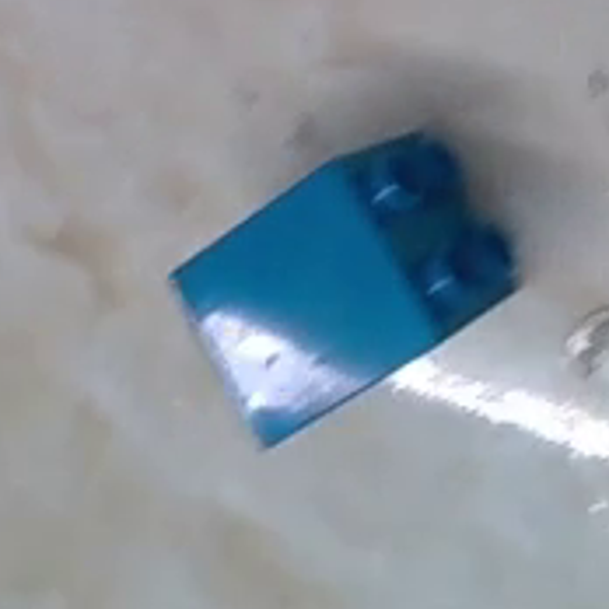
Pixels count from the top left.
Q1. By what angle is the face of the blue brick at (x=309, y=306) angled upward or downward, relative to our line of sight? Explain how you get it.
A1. Normal (right, down, forward): [-0.49, 0.24, -0.84]
Result: Downward by 16°

